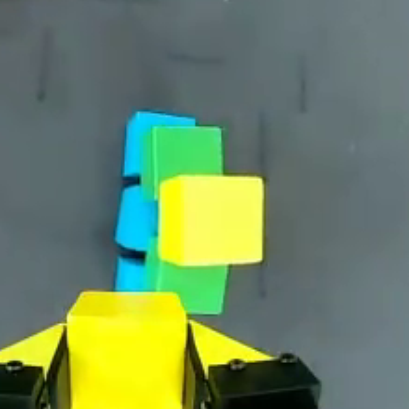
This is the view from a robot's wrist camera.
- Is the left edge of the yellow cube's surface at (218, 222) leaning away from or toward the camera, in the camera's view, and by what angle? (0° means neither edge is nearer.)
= 21° toward the camera
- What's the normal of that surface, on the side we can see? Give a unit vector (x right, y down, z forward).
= [0.33, -0.01, -0.94]
